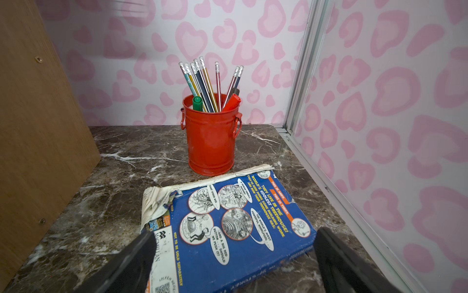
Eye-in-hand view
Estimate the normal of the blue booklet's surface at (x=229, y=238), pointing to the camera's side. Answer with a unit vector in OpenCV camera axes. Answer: [0.10, -0.80, -0.59]
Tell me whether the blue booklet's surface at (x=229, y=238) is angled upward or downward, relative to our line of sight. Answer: up
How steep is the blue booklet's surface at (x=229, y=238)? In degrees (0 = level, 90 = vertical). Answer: 4 degrees
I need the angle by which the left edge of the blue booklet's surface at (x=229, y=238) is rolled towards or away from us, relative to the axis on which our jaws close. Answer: towards by 5 degrees
